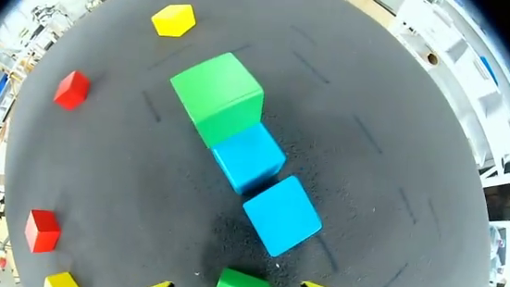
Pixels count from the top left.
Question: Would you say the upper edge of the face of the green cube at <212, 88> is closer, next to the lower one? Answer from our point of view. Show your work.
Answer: Normal (right, down, forward): (0.03, -0.36, -0.93)
Result: No.

